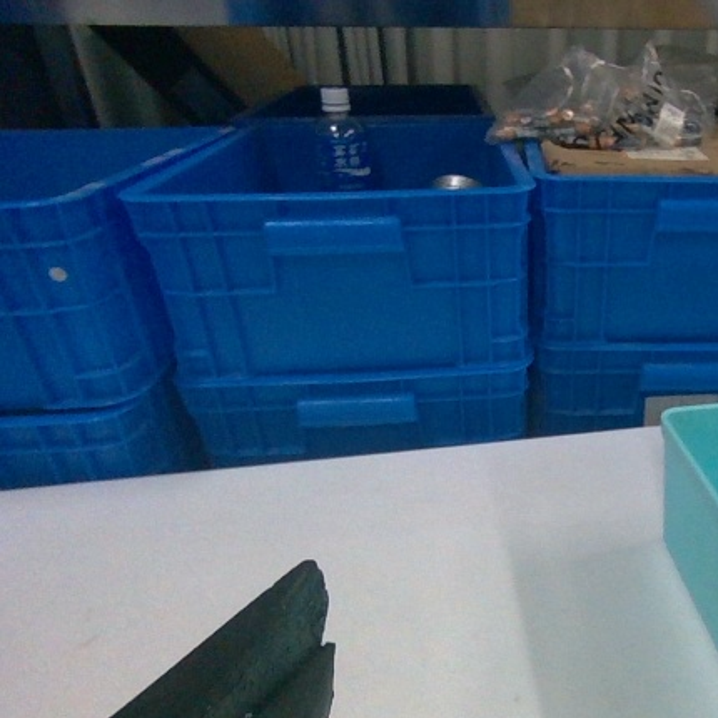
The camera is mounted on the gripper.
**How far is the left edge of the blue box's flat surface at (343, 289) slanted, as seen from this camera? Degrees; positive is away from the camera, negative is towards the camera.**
8

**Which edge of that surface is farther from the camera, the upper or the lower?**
The lower edge.

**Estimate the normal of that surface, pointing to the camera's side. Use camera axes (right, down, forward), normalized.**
[-0.10, 0.46, -0.88]

